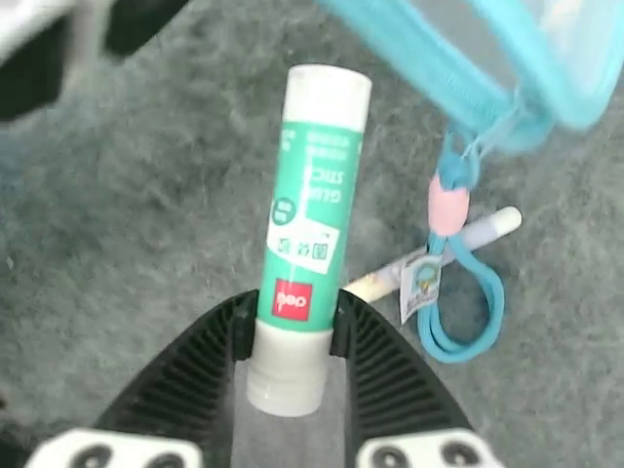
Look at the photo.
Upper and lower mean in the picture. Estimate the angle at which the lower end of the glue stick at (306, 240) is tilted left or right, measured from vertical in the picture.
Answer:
left by 9°
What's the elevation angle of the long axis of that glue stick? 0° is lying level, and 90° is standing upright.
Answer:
4°
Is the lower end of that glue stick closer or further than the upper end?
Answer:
further
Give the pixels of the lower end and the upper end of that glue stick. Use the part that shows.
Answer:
(277, 416) and (335, 66)
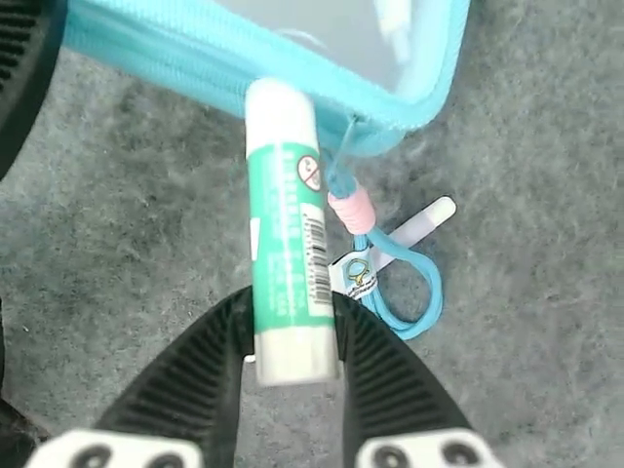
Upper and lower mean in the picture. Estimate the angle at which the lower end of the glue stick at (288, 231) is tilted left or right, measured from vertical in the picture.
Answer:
right by 5°
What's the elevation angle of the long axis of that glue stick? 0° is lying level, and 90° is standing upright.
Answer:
33°
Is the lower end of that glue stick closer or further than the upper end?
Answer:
closer
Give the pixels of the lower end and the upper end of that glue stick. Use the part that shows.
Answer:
(300, 383) and (275, 78)
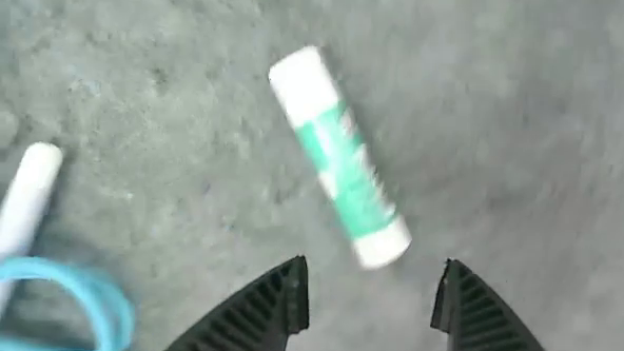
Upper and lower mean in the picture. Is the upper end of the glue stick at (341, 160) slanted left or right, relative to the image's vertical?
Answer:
left
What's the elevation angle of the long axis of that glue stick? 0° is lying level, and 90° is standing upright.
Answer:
0°
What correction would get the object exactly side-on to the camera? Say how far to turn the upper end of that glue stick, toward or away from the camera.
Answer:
turn it away from the camera by 4°
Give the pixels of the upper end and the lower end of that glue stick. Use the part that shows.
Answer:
(292, 53) and (389, 263)
